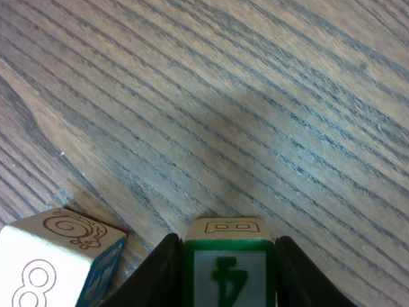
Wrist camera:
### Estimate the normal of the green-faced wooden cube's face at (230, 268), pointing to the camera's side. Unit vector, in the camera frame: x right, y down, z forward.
[-0.09, -0.08, -0.99]

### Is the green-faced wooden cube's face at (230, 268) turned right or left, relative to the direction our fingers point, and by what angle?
2 degrees right.

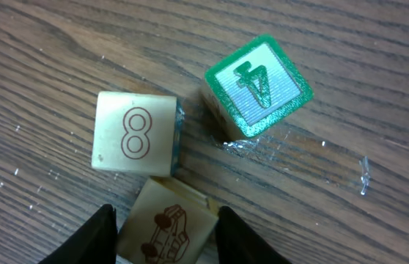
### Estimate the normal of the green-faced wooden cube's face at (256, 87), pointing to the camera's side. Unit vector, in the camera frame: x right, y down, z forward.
[0.05, -0.06, -1.00]

